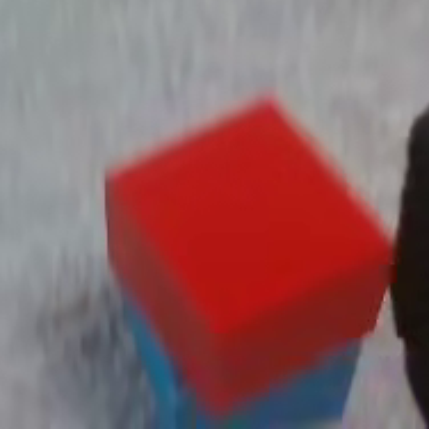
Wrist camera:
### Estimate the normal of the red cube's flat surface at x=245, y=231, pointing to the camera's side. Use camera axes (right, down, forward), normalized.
x=-0.02, y=-0.51, z=-0.86

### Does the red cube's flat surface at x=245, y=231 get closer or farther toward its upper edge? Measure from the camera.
farther

